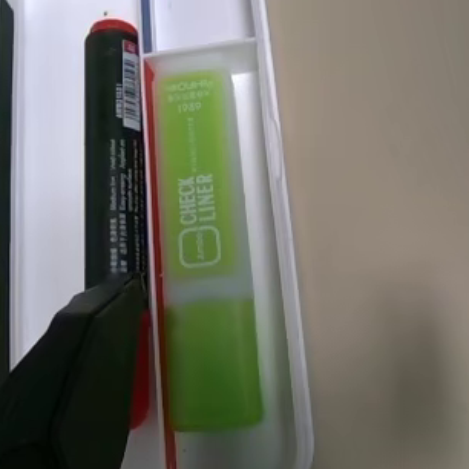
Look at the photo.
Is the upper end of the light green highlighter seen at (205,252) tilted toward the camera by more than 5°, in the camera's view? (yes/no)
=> no
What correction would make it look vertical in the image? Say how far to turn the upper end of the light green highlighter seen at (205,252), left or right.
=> turn it 4° right
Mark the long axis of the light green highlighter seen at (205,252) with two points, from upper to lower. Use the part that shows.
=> (194,71) and (217,430)
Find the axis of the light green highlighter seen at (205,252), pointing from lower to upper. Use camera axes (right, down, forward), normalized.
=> x=-0.07, y=-0.95, z=0.30
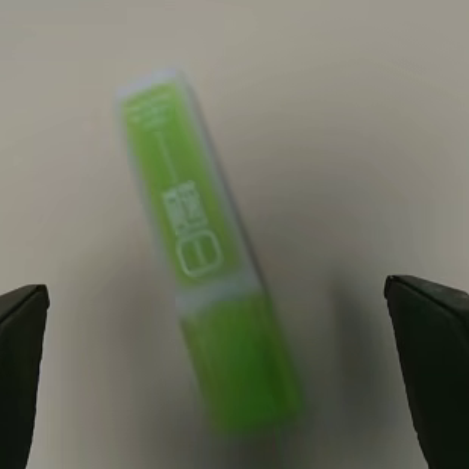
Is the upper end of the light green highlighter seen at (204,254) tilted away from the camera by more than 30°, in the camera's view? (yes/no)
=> no
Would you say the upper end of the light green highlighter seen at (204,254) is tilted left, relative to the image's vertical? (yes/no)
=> yes
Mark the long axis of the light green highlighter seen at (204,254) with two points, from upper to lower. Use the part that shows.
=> (145,77) and (263,428)
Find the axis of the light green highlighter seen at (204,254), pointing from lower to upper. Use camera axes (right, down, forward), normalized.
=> x=-0.32, y=-0.90, z=0.28
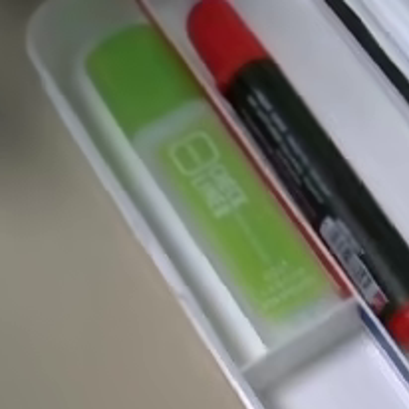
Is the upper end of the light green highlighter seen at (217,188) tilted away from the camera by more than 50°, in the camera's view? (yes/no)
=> no
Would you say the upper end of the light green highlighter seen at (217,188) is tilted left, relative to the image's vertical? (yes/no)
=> yes
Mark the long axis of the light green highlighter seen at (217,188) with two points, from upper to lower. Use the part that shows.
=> (113,34) and (307,321)
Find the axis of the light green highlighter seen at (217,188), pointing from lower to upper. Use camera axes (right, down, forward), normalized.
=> x=-0.45, y=-0.67, z=0.59
